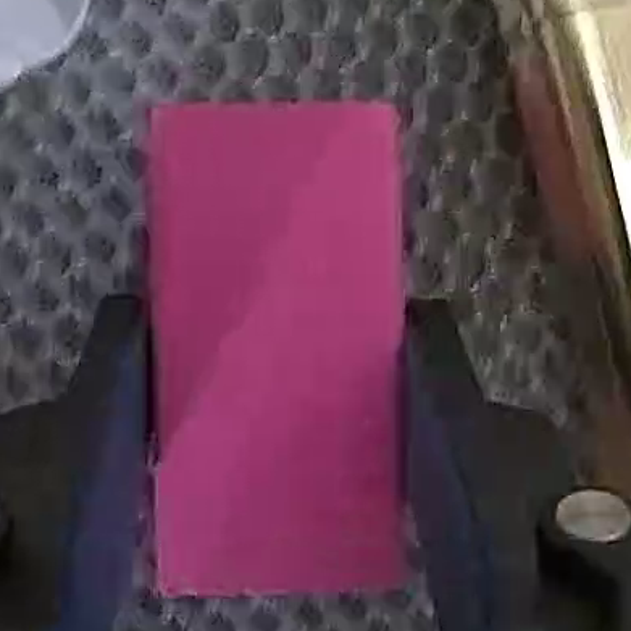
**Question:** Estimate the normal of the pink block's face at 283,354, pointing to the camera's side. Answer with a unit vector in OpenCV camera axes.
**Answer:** [0.07, 0.10, -0.99]

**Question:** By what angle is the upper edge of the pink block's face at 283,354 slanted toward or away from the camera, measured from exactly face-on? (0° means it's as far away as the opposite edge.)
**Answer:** toward by 8 deg

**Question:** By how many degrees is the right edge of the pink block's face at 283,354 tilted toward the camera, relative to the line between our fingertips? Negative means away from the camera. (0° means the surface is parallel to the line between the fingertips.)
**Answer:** -1

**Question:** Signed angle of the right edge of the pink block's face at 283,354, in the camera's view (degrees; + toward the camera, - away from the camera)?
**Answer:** -2

